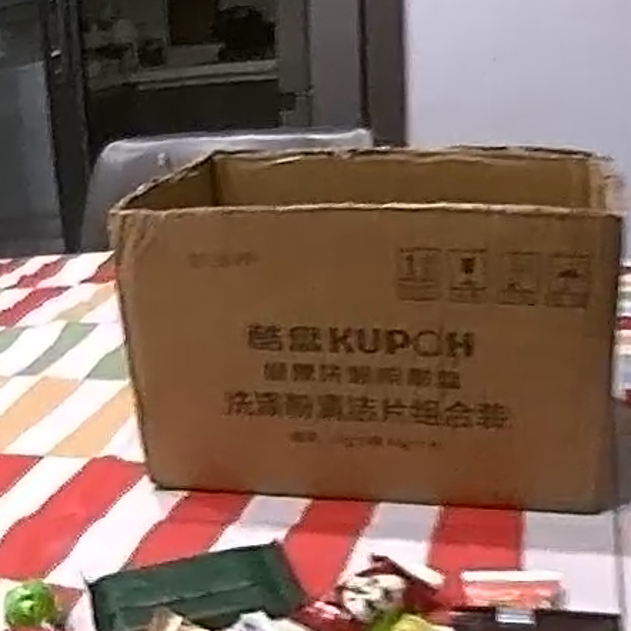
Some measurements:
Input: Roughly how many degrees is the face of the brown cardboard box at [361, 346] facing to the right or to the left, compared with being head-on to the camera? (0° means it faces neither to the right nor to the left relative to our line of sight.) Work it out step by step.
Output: Normal (right, down, forward): [-0.25, 0.38, -0.89]
Result: To the left by 13°.
